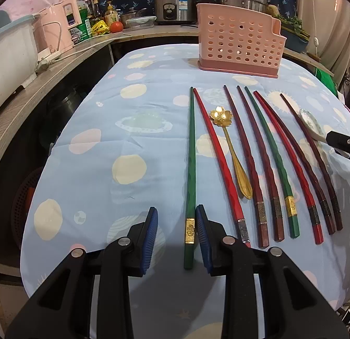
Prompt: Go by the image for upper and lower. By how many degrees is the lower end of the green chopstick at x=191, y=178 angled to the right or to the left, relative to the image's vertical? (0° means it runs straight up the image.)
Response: 1° left

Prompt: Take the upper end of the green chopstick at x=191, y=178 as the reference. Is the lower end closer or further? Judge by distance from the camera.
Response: Closer

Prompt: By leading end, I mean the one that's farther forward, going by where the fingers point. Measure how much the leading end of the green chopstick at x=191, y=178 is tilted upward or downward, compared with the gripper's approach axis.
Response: 42° up

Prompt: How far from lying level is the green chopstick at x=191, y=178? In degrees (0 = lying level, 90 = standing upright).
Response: 0°

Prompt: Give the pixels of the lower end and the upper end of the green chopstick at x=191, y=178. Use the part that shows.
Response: x=188, y=269 and x=191, y=86

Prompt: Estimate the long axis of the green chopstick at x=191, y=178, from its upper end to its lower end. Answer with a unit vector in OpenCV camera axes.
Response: (-0.07, 0.84, -0.54)

